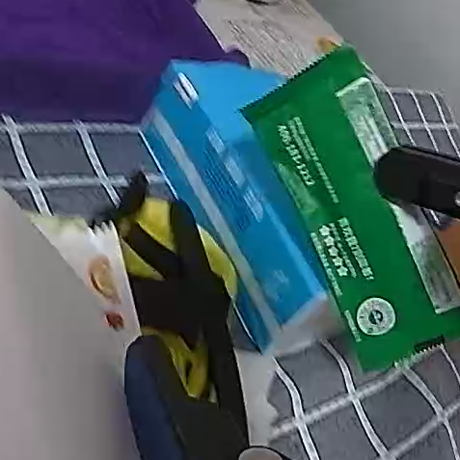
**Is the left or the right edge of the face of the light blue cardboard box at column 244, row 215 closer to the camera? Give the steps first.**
Normal (right, down, forward): [-0.77, 0.11, -0.63]
Result: Right

